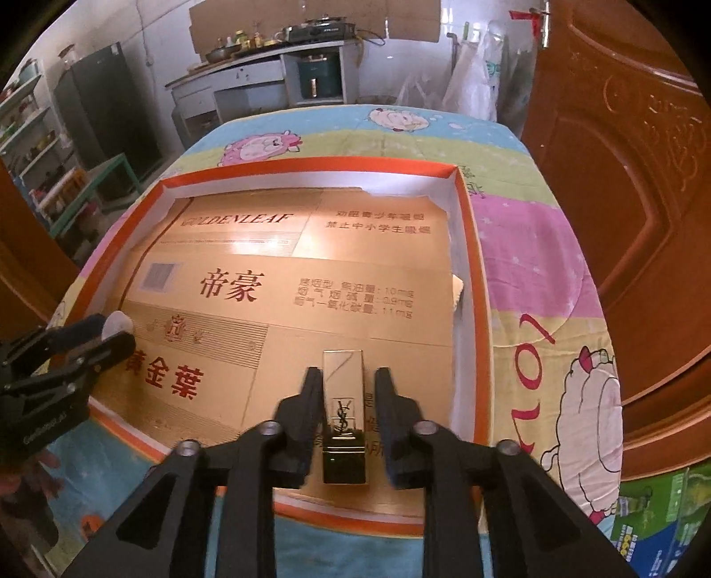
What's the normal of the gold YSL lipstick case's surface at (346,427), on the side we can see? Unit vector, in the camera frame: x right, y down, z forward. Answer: x=-0.04, y=-0.53, z=-0.85
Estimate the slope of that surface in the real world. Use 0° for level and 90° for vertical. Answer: 4 degrees.
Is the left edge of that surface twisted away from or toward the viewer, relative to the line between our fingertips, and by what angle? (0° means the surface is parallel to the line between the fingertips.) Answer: Away from the viewer by 4 degrees.
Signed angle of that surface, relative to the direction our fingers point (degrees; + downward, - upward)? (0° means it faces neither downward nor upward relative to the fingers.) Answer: -44
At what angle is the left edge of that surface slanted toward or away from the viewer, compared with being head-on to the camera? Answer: Away from the viewer by 4 degrees.
